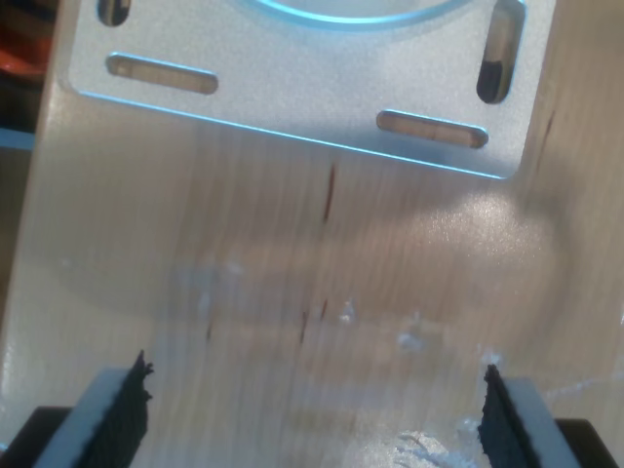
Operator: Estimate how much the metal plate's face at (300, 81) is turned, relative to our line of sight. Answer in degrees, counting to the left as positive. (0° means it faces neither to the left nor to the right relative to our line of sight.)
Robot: 1
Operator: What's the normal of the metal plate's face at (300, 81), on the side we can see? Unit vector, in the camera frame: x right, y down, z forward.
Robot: [0.00, 0.11, -0.99]
